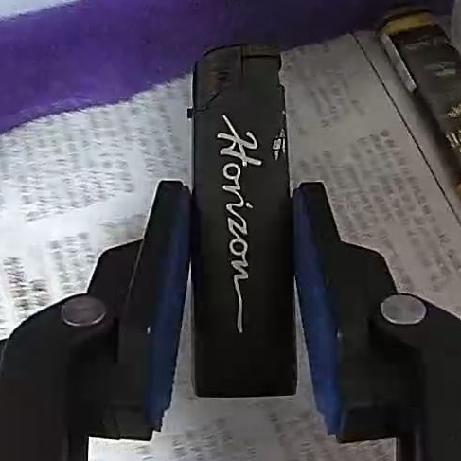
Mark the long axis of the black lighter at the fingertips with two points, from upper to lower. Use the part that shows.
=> (x=237, y=46) and (x=246, y=396)
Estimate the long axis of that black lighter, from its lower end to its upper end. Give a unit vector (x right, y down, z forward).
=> [-0.02, -0.99, 0.16]
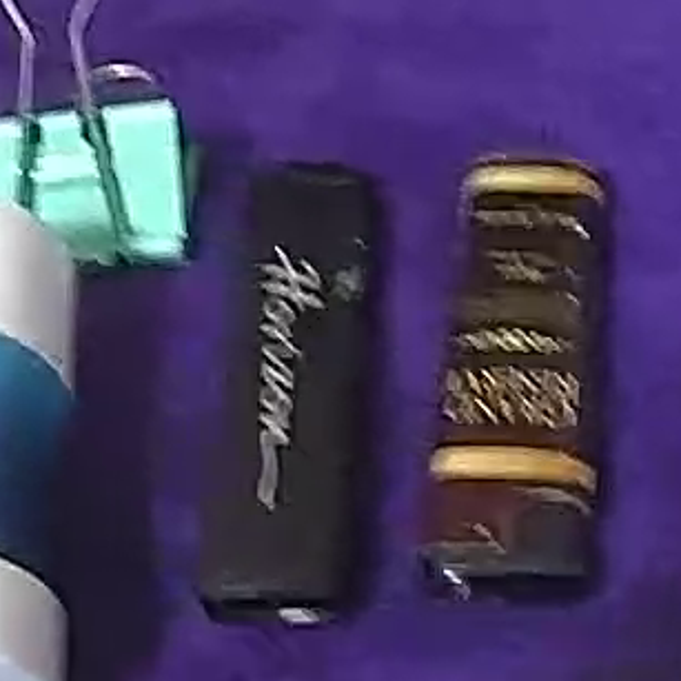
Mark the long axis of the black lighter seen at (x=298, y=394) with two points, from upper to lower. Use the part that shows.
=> (x=330, y=164) and (x=273, y=625)
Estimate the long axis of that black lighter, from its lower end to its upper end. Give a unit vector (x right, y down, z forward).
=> [0.09, -0.80, 0.59]
